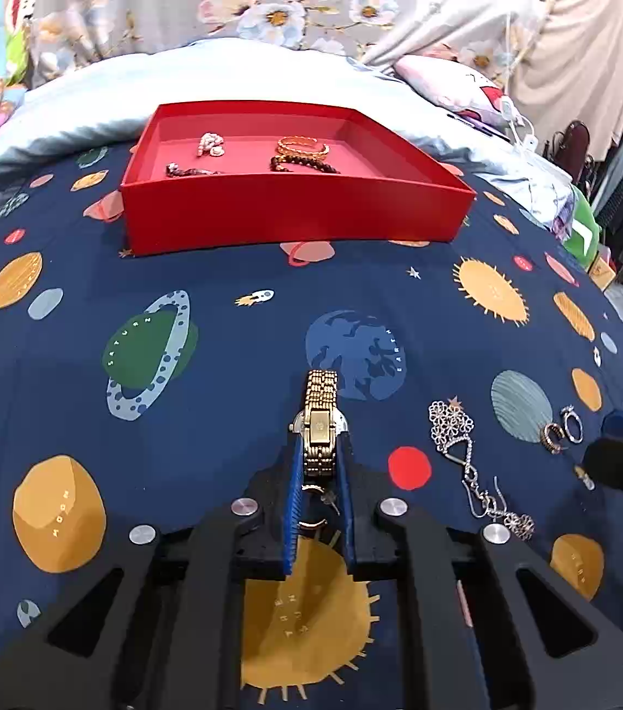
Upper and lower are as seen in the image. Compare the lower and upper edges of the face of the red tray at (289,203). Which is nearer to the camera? upper
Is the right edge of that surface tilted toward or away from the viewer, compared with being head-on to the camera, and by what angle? away by 17°
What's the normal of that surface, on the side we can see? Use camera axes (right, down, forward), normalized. [0.30, 0.80, -0.52]
